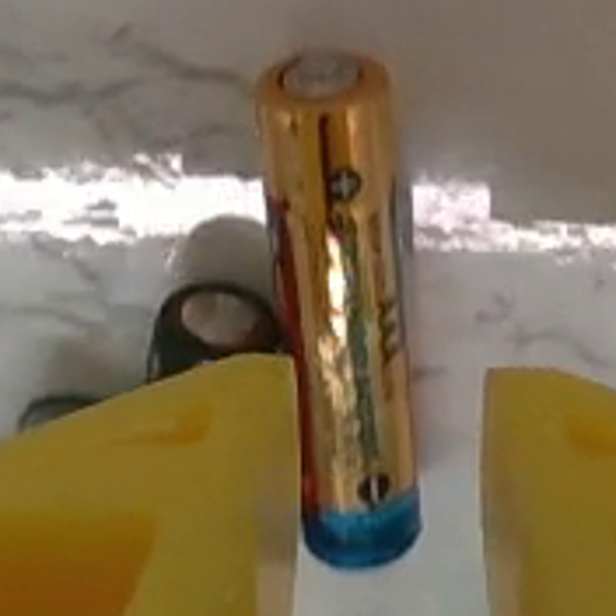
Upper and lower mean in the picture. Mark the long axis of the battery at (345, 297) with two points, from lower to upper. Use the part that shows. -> (366, 566) and (326, 52)
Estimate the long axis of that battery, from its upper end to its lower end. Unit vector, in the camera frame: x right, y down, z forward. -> (0.08, 0.84, 0.53)
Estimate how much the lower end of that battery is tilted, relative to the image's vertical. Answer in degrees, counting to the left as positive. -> -4
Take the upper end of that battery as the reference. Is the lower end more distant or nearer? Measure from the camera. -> More distant.
